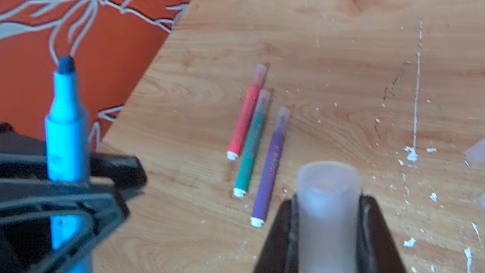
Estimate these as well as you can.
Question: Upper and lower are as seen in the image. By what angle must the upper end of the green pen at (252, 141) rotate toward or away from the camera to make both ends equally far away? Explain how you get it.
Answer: Ends: upper (265, 90); lower (238, 197)
Axis, lower to upper (right, down, forward): (0.24, -0.89, 0.40)
Result: Turn it toward the camera by 24 degrees.

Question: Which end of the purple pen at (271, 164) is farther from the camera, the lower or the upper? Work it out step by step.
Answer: Ends: upper (285, 108); lower (256, 227)
Axis, lower to upper (right, down, forward): (0.27, -0.90, 0.35)
Result: Upper.

